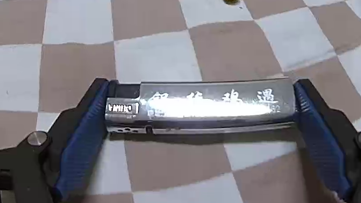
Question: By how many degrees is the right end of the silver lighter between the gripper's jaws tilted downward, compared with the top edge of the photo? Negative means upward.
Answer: -3

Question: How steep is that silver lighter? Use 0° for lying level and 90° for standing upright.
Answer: 3 degrees

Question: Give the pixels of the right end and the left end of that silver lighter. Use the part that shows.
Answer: (295,100) and (105,109)

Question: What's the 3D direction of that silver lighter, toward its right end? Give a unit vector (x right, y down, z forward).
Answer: (1.00, -0.03, 0.01)

